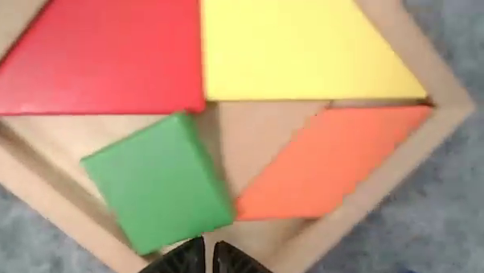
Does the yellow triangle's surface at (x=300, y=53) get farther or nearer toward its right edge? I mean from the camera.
Farther
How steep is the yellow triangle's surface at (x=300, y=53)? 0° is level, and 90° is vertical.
4 degrees
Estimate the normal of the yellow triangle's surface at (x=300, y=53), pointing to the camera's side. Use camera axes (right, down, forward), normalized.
[0.09, 0.11, -0.99]
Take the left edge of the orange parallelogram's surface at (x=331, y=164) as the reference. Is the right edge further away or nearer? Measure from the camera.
Further away
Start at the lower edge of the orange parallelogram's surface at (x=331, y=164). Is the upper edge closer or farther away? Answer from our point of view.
Closer
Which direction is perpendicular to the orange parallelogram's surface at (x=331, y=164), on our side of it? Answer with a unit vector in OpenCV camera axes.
[0.11, 0.13, -0.99]
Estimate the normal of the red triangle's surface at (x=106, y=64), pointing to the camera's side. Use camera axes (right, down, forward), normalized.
[0.11, 0.06, -0.99]
